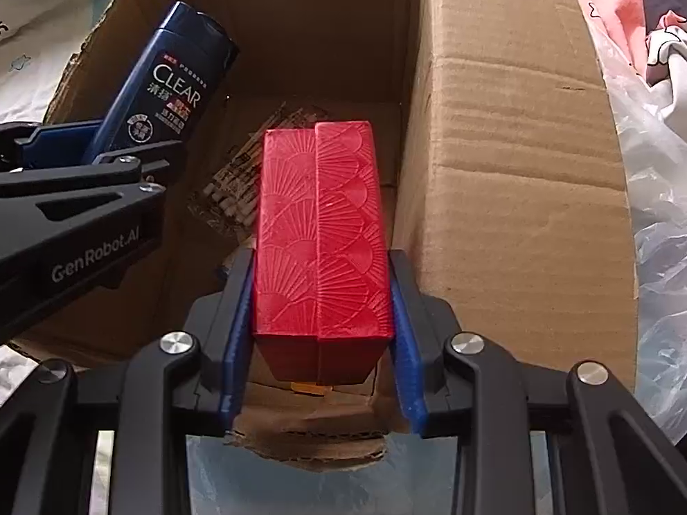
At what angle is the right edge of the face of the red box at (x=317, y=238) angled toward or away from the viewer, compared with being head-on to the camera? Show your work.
Normal (right, down, forward): [-0.01, -0.44, -0.90]
Result: 4 degrees toward

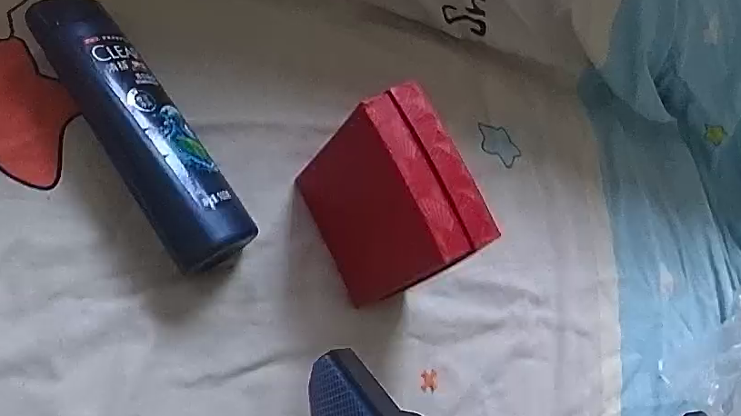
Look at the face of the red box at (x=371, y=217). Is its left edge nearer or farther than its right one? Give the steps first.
Normal (right, down, forward): [-0.72, 0.30, -0.63]
Result: farther

